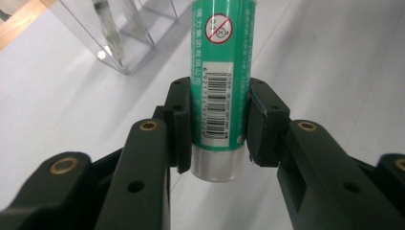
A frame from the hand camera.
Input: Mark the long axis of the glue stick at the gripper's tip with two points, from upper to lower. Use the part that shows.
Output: (225, 0) and (215, 181)
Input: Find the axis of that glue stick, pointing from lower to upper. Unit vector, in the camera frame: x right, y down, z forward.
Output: x=0.04, y=-0.97, z=-0.23
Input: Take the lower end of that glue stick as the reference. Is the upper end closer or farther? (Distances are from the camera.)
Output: closer
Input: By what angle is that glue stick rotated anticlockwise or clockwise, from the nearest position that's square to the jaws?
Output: clockwise by 2°
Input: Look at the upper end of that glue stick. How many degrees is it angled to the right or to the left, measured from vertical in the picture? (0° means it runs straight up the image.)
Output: right by 3°
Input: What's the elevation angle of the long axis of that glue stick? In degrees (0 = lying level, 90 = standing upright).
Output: 37°
